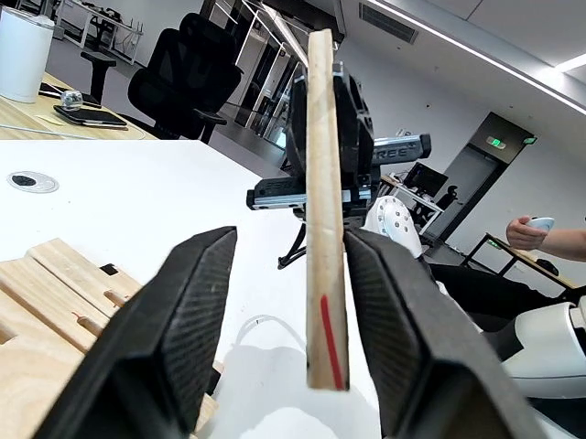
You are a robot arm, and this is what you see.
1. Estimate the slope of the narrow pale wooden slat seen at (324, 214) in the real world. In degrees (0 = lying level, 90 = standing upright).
38°
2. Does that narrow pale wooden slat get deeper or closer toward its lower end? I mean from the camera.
closer
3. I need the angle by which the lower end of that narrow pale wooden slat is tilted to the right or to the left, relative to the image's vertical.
to the right by 1°
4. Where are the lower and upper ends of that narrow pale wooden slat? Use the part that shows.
(327, 388) and (321, 30)
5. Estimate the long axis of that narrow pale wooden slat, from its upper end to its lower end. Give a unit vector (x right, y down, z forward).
x=-0.03, y=0.90, z=-0.43
